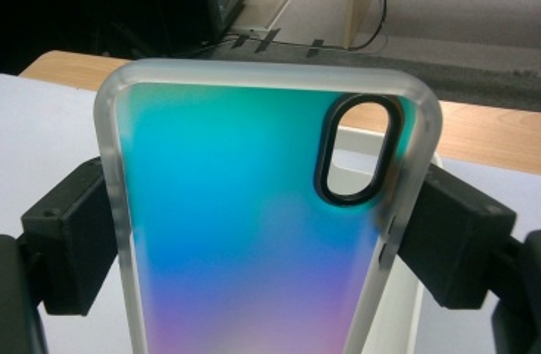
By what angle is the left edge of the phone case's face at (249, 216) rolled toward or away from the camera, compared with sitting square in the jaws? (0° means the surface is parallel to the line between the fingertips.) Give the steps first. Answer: Normal (right, down, forward): [0.09, 0.42, -0.90]
Line between the fingertips: [0.99, 0.01, 0.14]
Result: 2° away
